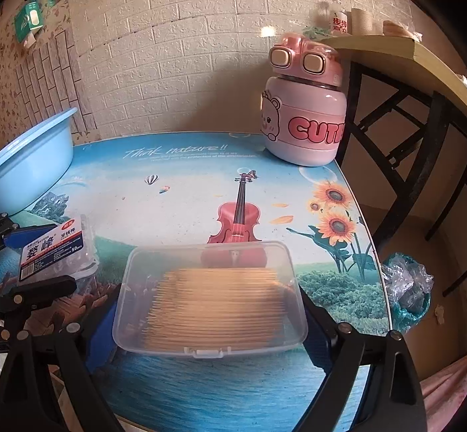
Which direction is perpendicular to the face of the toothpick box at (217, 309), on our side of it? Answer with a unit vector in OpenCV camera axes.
x=0.01, y=-0.70, z=-0.71

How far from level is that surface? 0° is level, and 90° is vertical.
2 degrees.

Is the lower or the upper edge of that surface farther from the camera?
Upper.

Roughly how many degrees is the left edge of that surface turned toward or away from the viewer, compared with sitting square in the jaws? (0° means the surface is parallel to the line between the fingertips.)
5 degrees away.

